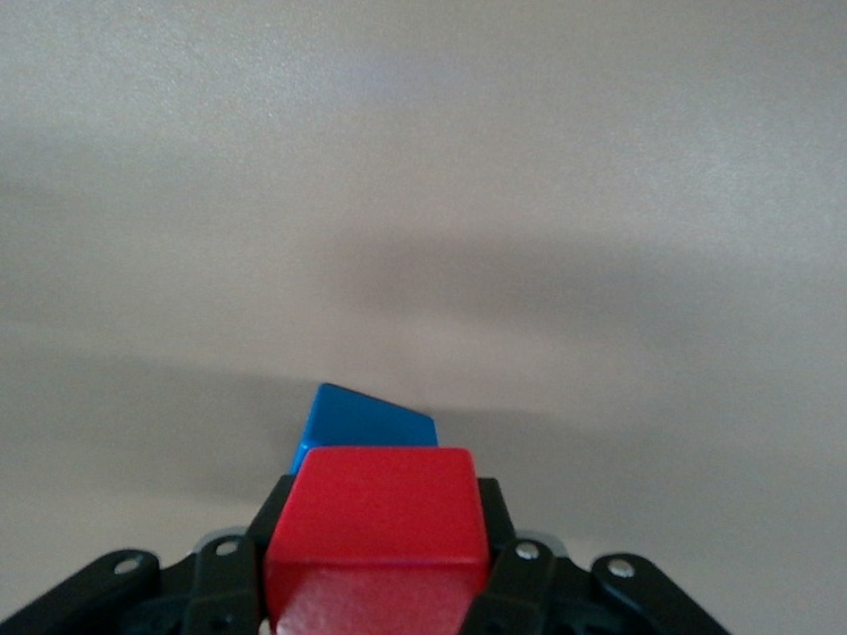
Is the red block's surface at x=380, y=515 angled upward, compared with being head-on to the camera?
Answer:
yes
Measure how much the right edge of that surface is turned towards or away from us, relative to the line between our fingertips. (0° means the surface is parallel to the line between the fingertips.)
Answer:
2° away
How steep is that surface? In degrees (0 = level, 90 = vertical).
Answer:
85°
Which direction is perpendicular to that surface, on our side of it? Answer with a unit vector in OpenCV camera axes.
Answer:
x=0.02, y=-0.94, z=-0.34
